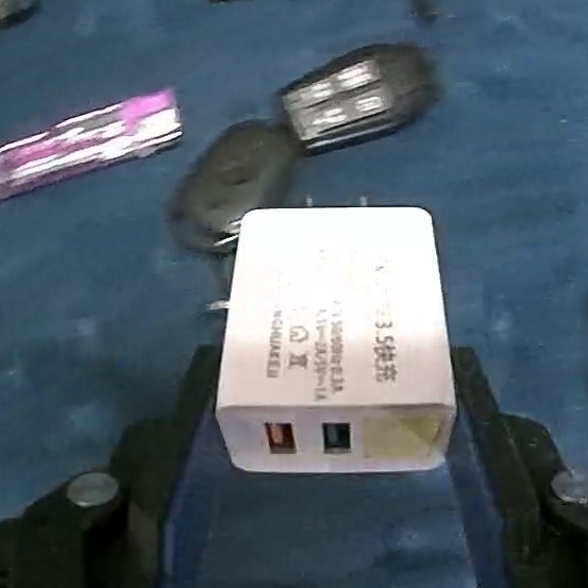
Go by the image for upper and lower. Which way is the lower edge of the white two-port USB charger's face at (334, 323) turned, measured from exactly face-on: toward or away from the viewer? toward the viewer
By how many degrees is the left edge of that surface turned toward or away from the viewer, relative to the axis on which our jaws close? 0 degrees
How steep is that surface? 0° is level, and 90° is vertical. 20 degrees
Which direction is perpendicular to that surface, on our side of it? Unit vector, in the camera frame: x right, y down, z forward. (-0.04, -0.55, -0.83)
